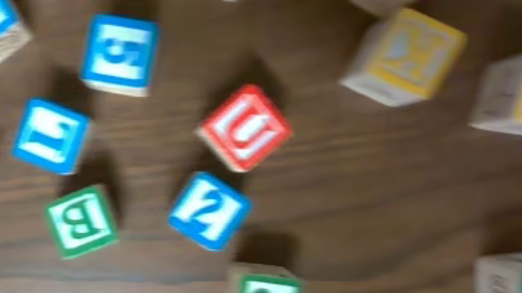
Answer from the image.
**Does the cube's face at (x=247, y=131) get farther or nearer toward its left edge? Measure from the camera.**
nearer

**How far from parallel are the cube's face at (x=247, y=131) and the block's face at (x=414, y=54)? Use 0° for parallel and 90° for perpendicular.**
0 deg

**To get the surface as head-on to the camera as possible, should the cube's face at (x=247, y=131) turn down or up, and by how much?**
turn it 3 deg down

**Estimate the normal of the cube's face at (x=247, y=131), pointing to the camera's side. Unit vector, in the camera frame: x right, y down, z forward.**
x=0.20, y=-0.03, z=-0.98

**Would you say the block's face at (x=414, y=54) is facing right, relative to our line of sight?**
yes

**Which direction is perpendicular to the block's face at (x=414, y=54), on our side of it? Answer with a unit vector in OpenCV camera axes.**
x=0.19, y=-0.03, z=-0.98

